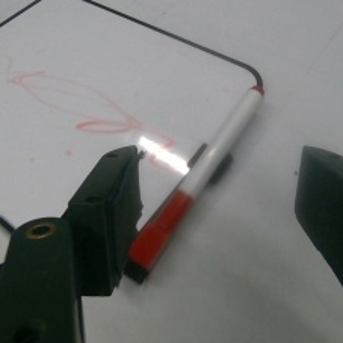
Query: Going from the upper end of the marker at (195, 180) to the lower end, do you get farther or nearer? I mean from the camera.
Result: nearer
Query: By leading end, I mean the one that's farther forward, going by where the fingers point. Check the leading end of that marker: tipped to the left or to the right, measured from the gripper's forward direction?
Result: to the right
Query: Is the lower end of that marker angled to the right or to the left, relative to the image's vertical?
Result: to the left
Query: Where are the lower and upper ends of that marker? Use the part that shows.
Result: (128, 275) and (260, 86)
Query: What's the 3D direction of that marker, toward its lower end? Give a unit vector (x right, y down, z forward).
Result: x=-0.55, y=0.72, z=-0.42
